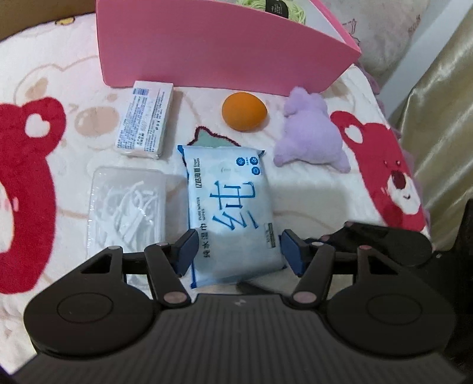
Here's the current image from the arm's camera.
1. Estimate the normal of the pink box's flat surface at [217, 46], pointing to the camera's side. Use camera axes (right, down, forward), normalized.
x=0.18, y=0.96, z=-0.23
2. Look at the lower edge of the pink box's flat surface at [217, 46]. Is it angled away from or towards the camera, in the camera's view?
away
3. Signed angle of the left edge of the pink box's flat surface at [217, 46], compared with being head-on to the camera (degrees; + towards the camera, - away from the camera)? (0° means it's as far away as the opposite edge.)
10
